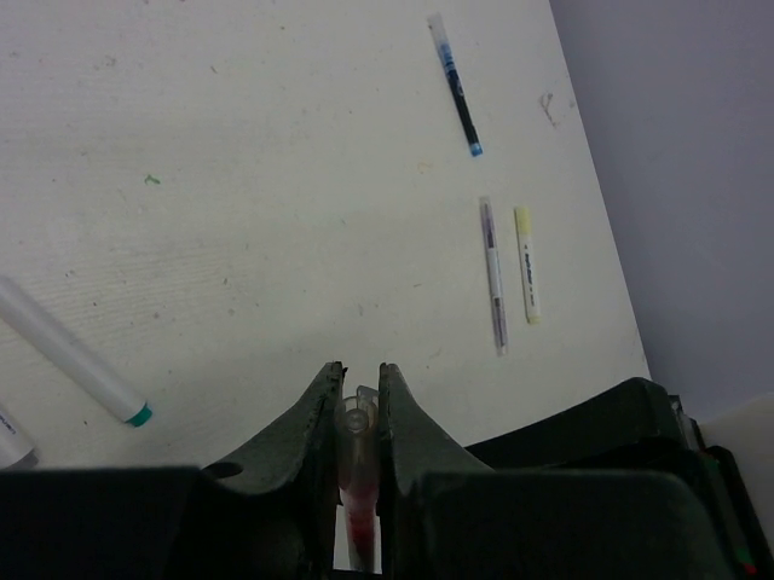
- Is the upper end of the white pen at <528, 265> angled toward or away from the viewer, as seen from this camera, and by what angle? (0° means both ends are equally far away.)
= away from the viewer by 12°
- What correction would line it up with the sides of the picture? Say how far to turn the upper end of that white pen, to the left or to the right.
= turn it to the right by 6°
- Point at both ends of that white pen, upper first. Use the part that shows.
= <521, 206> and <534, 323>
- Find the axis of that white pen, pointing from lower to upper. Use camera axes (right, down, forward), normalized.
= [-0.06, -0.98, 0.17]
